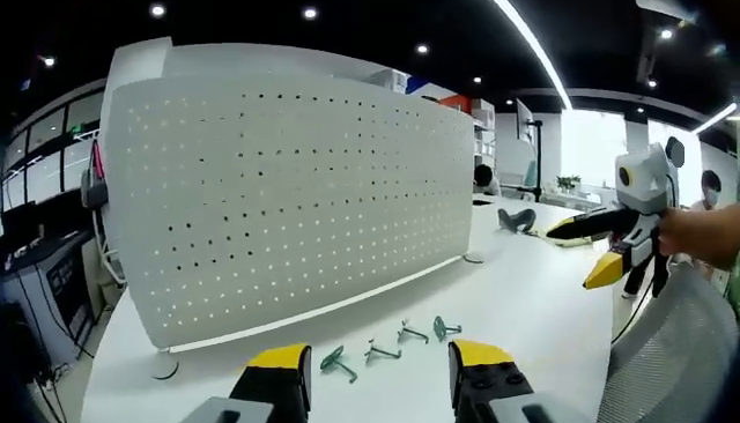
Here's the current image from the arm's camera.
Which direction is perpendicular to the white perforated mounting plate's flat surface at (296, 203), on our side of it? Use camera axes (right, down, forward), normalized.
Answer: (0.59, 0.15, -0.79)
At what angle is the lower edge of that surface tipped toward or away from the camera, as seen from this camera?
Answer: 7 degrees away
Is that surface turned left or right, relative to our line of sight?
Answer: right
